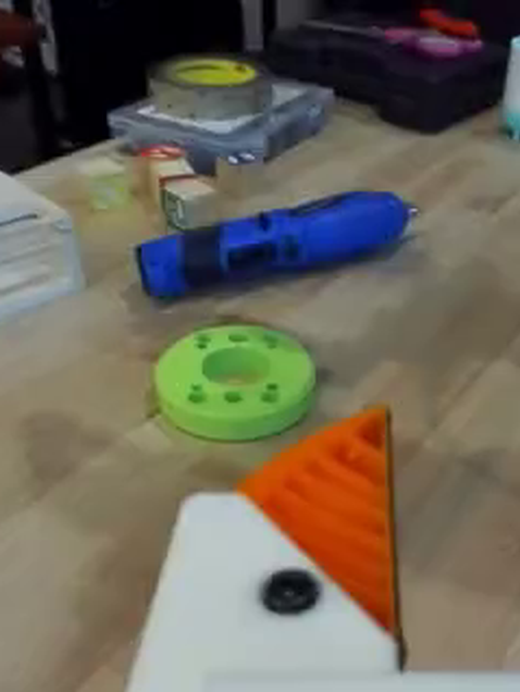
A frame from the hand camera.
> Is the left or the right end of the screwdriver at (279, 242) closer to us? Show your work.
Ends: right (414, 210); left (139, 275)
Axis, left to right (right, down, forward): x=0.93, y=-0.28, z=0.24
Result: Left.
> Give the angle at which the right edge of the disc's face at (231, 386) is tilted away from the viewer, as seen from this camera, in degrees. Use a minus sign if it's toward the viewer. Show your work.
Normal (right, down, forward): x=-0.02, y=-0.81, z=-0.58
Result: -5
